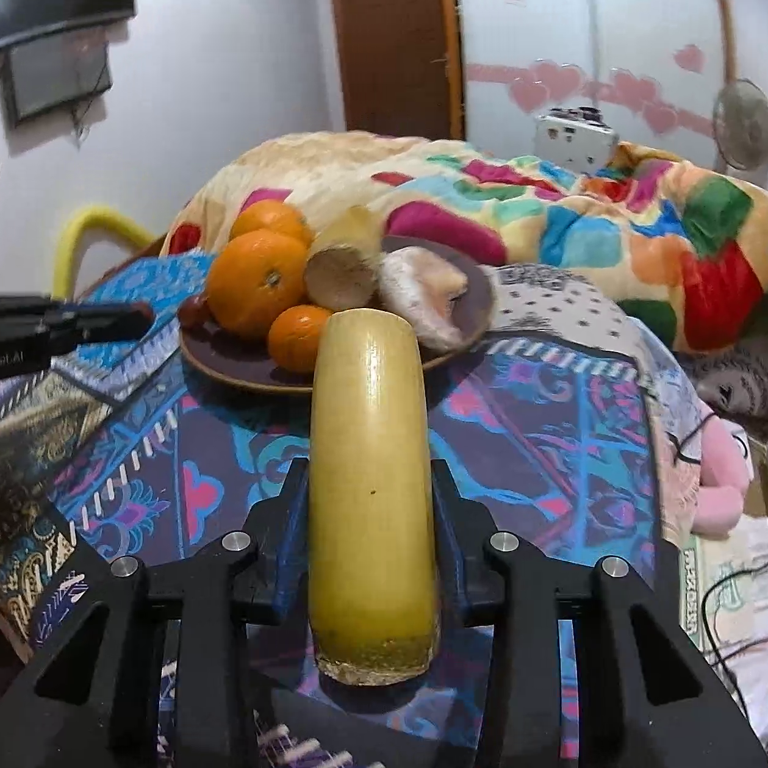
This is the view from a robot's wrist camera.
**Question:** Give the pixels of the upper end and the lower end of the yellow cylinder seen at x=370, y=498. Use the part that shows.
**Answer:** x=368, y=308 and x=371, y=685

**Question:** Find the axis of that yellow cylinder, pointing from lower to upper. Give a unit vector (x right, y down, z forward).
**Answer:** x=-0.03, y=-0.86, z=0.51

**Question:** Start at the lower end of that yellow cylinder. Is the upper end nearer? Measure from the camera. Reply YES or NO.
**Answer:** NO

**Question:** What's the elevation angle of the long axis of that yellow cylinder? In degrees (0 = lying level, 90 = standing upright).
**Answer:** 17 degrees

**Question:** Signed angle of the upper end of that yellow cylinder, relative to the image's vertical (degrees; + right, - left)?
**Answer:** 0

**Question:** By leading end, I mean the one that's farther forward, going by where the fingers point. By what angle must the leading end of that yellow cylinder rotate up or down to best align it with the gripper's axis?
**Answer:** turn it down by 44 degrees

